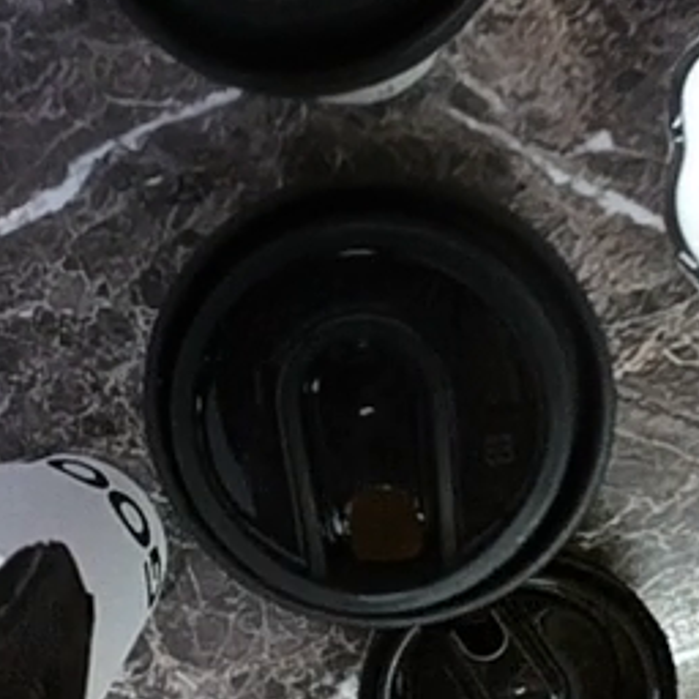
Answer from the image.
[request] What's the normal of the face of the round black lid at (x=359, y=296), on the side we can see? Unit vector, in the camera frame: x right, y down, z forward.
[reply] x=-0.12, y=0.08, z=-0.99
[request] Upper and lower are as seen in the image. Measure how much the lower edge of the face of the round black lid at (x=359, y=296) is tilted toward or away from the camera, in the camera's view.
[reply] 1° away from the camera
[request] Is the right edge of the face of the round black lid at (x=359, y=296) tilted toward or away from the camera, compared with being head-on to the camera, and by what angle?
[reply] 6° toward the camera
